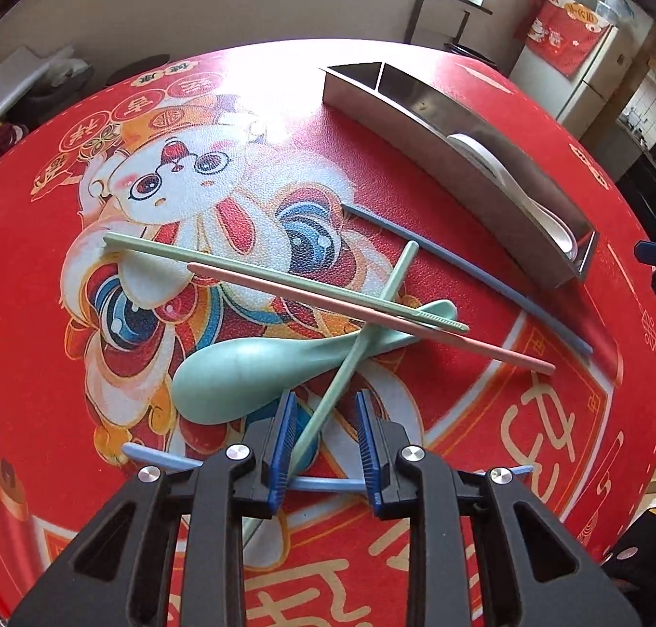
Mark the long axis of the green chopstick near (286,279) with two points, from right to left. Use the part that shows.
(468,330) and (103,237)
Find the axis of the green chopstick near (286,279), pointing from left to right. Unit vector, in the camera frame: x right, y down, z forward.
x=0.96, y=0.26, z=-0.05
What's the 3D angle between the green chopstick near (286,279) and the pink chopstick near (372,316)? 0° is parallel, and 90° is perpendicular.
6°
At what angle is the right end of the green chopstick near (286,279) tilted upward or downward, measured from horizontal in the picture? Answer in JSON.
{"direction": "down", "degrees": 14}
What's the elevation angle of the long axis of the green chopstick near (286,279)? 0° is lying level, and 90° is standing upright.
4°
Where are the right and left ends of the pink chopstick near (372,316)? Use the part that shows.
(554,371) and (186,265)
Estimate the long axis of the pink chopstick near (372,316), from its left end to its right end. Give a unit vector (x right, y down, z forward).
x=0.96, y=0.27, z=0.06
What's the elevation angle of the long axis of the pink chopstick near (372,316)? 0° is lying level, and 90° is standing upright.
2°
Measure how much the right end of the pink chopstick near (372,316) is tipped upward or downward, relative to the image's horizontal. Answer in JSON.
{"direction": "down", "degrees": 16}
